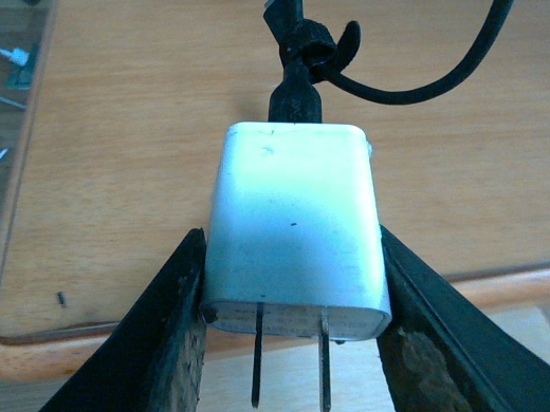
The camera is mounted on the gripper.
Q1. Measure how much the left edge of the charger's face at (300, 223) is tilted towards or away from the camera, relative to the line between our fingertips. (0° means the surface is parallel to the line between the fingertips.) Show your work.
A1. Normal (right, down, forward): (0.03, -0.59, -0.81)
Line between the fingertips: (0.99, 0.02, 0.10)
Result: Away from the camera by 4 deg.

